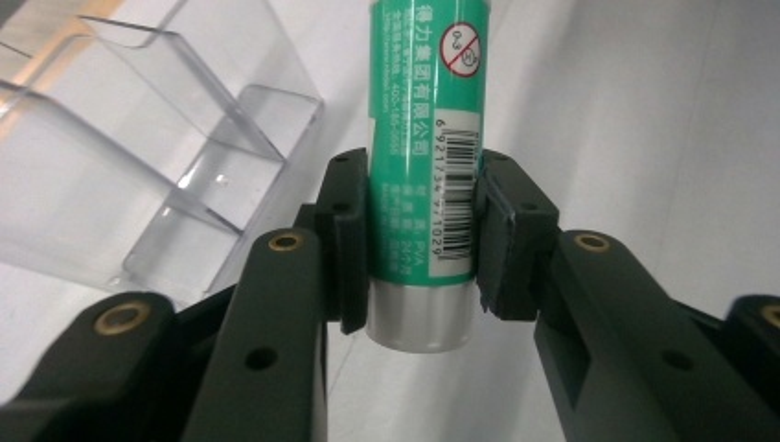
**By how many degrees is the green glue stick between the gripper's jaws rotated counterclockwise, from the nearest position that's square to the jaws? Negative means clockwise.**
1

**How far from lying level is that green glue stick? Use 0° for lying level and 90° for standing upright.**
33 deg

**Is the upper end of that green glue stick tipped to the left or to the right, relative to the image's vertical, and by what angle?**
0 deg

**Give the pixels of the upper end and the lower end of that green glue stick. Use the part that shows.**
424,0 and 424,353

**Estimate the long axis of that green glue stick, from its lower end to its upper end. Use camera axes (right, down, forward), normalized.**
[-0.01, -0.99, -0.15]

